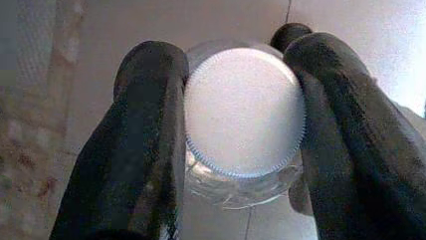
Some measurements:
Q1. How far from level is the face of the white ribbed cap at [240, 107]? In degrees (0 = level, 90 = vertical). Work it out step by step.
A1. Normal (right, down, forward): x=-0.19, y=0.22, z=-0.96
Up: x=-0.11, y=0.38, z=-0.92
Result: 11°

